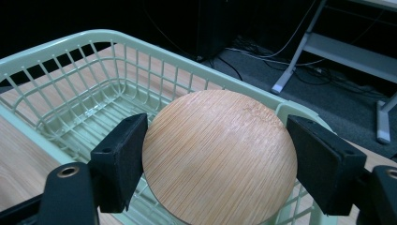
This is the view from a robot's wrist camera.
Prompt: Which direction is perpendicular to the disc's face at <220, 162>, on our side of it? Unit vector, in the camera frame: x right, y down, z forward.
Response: x=0.04, y=-0.50, z=-0.87

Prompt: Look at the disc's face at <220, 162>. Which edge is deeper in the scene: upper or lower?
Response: Upper

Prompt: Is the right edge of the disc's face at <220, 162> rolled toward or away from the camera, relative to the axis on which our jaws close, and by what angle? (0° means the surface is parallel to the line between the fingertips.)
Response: 2 deg away

